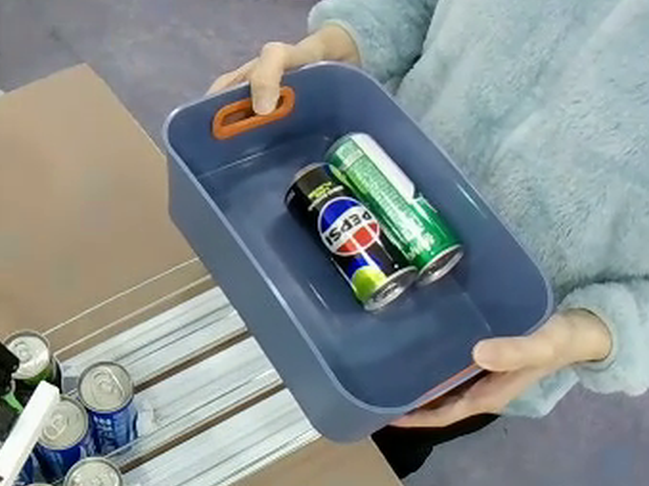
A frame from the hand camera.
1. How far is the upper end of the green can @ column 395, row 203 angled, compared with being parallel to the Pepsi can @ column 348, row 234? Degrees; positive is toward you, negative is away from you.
3
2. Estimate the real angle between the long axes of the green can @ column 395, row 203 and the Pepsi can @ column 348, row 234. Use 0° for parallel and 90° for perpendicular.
3 deg
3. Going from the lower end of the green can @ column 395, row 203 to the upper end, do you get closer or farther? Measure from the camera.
Farther
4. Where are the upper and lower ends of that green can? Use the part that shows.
column 339, row 139 and column 449, row 270
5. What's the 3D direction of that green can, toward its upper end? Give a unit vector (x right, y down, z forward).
x=-0.58, y=-0.74, z=0.34
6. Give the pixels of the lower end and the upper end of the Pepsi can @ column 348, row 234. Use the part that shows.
column 394, row 299 and column 300, row 171
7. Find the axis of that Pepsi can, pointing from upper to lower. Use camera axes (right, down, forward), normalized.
x=0.54, y=0.76, z=-0.37
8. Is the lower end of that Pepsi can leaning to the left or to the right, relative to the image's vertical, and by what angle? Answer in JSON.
{"direction": "right", "degrees": 36}
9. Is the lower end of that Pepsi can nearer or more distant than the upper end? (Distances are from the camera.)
Nearer
